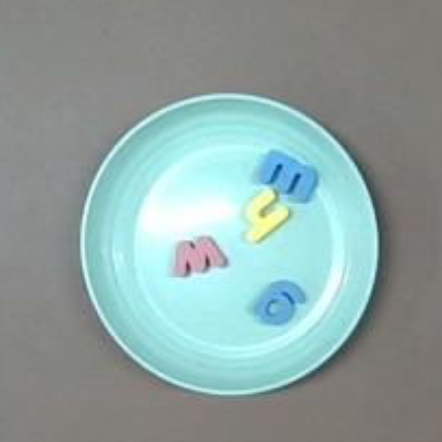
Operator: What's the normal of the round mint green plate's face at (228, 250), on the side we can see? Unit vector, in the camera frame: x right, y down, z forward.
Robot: [-0.15, -0.06, -0.99]
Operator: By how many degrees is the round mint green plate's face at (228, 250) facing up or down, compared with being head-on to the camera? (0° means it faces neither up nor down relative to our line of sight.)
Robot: 2 degrees up
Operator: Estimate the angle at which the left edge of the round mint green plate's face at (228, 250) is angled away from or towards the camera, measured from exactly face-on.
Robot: 8 degrees away from the camera
